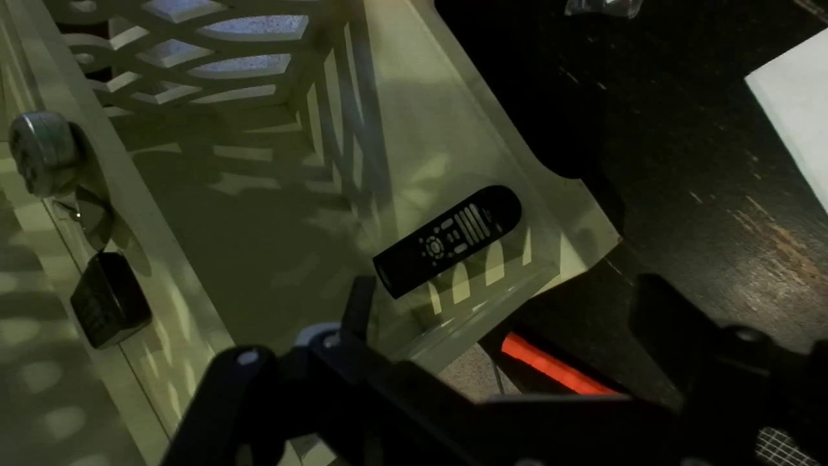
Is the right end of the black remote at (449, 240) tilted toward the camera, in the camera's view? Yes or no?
yes
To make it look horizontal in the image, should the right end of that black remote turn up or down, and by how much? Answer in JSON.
{"turn": "down", "degrees": 34}
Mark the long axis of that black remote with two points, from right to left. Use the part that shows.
(516, 195) and (382, 284)
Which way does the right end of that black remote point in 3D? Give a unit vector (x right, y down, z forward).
(0.53, -0.40, -0.75)
